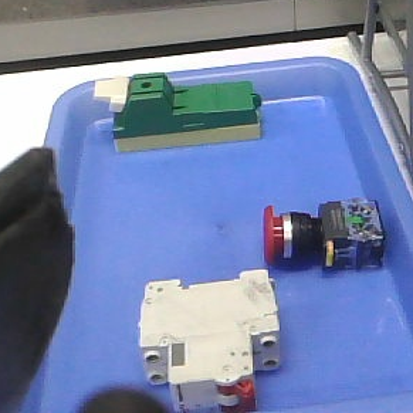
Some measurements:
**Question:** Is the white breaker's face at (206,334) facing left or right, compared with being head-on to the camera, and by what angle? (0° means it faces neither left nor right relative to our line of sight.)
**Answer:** 7 deg left

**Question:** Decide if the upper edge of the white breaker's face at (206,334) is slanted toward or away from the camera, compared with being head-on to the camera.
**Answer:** Away from the camera

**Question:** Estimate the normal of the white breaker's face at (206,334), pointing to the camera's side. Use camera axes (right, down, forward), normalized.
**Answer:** x=-0.09, y=-0.69, z=-0.71

